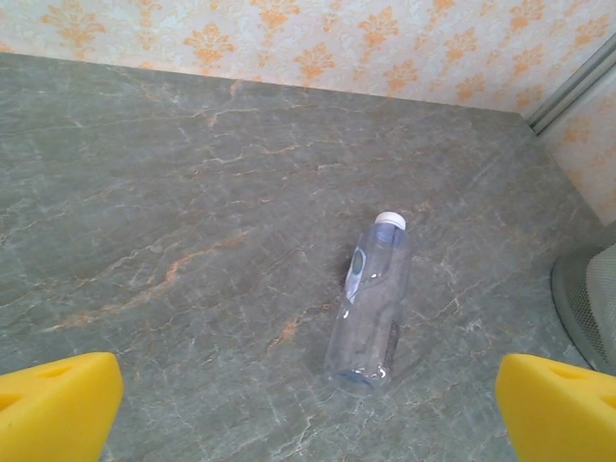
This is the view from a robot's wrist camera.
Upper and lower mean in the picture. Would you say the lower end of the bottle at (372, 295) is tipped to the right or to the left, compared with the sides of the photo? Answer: Left.
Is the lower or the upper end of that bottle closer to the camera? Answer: Lower.
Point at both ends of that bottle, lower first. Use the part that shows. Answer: (354, 384) and (389, 211)
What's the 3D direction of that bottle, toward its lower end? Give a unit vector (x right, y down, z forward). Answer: x=-0.27, y=0.70, z=-0.66
